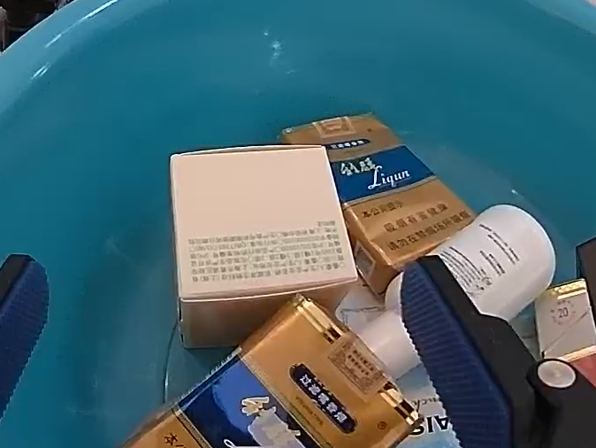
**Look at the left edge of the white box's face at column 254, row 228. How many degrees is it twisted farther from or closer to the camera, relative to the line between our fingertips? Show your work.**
Normal (right, down, forward): (0.17, -0.45, -0.88)
Line between the fingertips: (0.99, -0.01, 0.15)
Result: 2° closer to the camera

